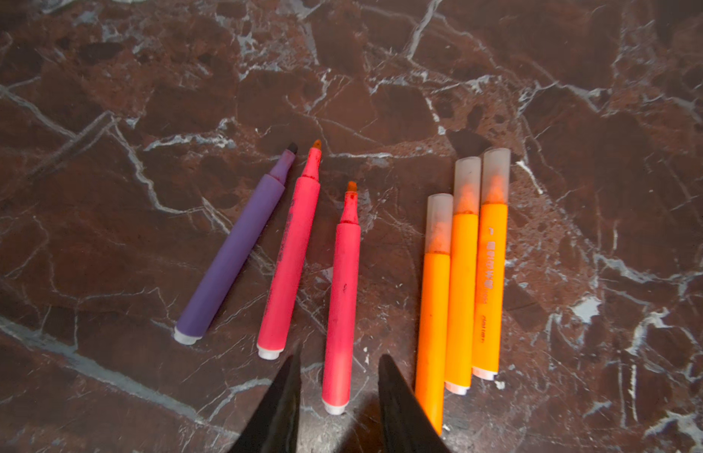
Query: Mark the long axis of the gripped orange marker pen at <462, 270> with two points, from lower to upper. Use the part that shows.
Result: <456, 394> and <468, 157>
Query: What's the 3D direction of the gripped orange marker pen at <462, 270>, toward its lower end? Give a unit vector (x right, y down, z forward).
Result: x=-0.12, y=0.98, z=-0.16
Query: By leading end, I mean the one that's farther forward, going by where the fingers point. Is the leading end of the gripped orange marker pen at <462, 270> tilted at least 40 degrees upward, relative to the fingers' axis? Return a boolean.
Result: True
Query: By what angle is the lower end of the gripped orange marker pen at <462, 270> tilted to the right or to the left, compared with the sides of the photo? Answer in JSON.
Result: {"direction": "left", "degrees": 3}
